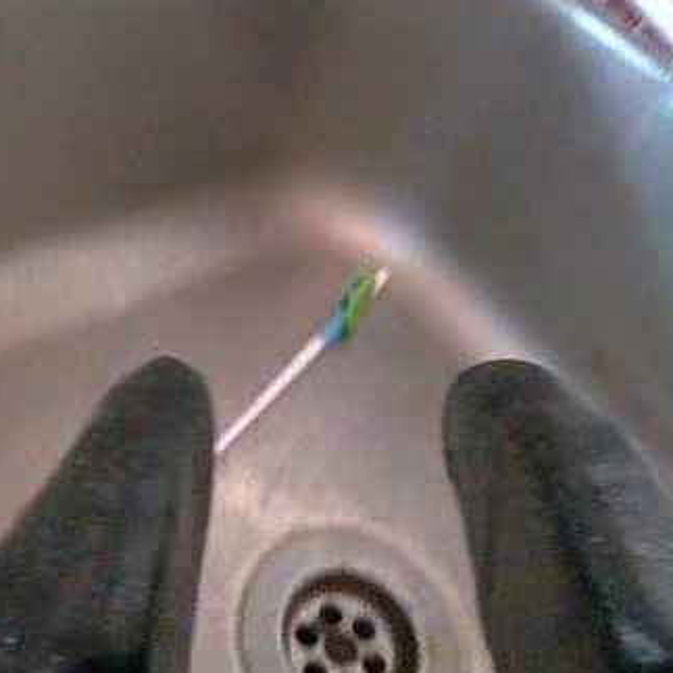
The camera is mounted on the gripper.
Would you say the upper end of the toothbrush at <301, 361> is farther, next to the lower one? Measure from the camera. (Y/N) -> Y
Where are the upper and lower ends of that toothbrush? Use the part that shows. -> <387, 268> and <215, 453>
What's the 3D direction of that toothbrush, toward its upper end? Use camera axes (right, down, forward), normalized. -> (0.54, -0.59, 0.61)
